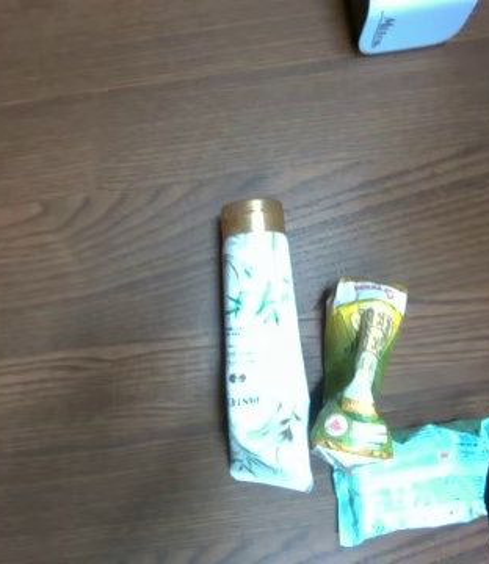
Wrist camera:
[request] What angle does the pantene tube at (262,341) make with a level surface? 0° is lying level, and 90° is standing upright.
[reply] 1°
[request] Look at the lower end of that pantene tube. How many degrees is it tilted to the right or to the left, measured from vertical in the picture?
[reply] 4° right
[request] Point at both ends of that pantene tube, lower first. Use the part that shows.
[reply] (273,492) and (251,199)
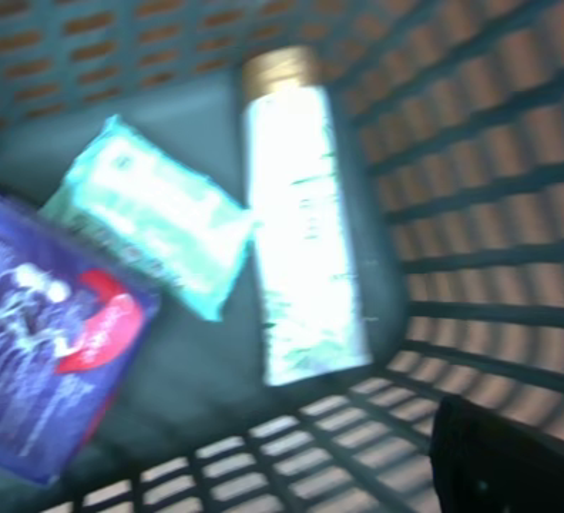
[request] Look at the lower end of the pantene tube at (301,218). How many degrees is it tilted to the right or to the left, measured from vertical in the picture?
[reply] 8° right
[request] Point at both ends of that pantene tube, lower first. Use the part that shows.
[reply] (323,381) and (277,50)
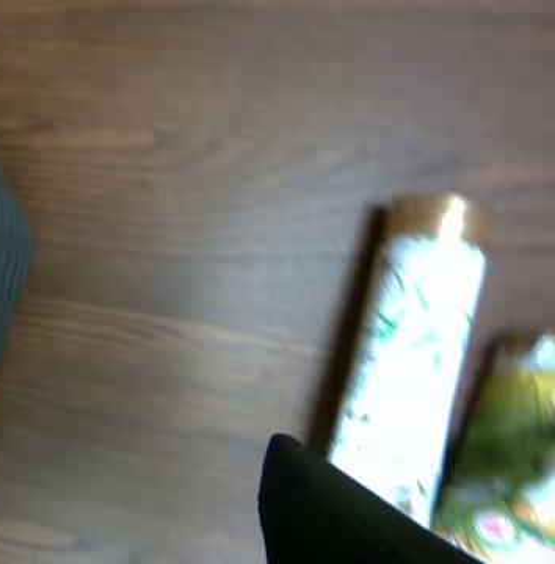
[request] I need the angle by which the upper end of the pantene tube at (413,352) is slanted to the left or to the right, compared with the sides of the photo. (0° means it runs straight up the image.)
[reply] 14° right
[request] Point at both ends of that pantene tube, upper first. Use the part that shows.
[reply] (451,194) and (376,507)
